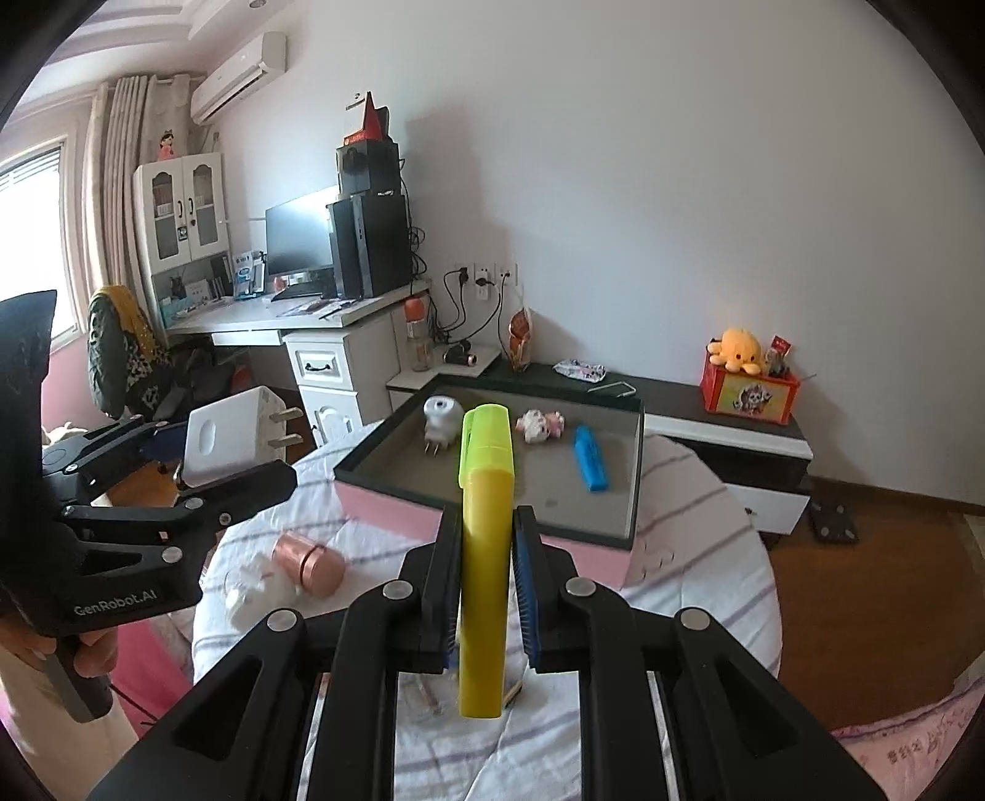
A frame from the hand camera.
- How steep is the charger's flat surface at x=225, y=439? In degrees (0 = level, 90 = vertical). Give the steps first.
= Normal (right, down, forward): x=-0.10, y=-0.44, z=-0.89
Up: x=-0.04, y=-0.88, z=-0.47
Result: 36 degrees
